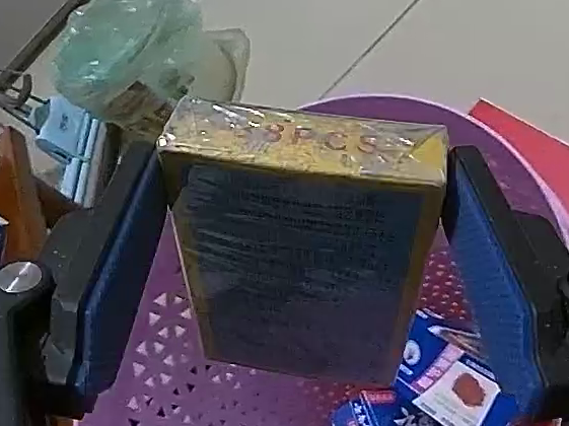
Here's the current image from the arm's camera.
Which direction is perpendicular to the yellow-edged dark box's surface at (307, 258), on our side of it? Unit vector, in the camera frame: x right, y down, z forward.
x=-0.19, y=0.72, z=-0.67
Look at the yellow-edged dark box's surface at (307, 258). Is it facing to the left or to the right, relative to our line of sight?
to the left
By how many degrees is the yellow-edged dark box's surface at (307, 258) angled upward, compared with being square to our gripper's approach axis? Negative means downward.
-12
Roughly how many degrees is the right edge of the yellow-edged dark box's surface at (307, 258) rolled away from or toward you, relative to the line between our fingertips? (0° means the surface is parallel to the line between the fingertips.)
toward me by 10 degrees
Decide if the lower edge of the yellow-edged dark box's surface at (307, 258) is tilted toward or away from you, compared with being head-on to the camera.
away from me
